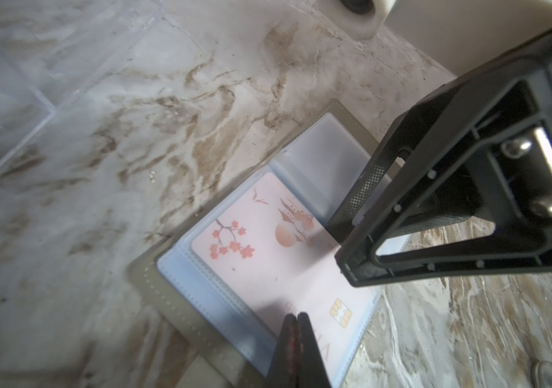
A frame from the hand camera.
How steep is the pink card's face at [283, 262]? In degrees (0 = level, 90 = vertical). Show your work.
Normal (right, down, forward): [0.29, -0.38, -0.88]
Up: [0.31, -0.40, -0.86]
Result: 2°
